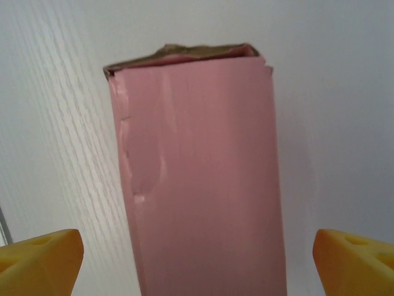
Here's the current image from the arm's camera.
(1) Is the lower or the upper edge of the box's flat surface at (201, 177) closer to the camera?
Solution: upper
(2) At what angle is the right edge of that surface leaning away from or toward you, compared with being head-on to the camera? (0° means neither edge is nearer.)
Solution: away by 4°
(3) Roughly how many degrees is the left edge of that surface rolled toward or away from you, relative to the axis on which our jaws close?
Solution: toward by 4°
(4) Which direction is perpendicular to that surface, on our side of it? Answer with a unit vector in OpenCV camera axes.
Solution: [0.05, 0.12, -0.99]
